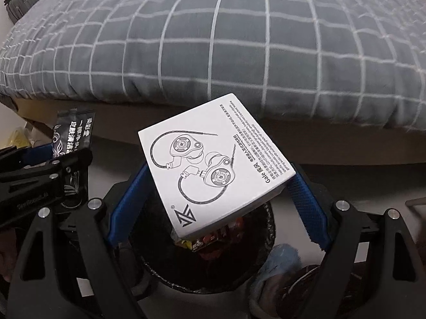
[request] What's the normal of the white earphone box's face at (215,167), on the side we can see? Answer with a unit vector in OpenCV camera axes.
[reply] [-0.08, -0.43, -0.90]
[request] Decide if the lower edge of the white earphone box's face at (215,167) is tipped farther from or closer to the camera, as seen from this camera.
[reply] closer
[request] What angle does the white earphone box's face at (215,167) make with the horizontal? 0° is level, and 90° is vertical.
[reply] 7°
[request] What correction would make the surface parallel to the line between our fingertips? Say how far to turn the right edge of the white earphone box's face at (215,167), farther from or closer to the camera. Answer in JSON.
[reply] {"turn": "farther", "degrees": 3}
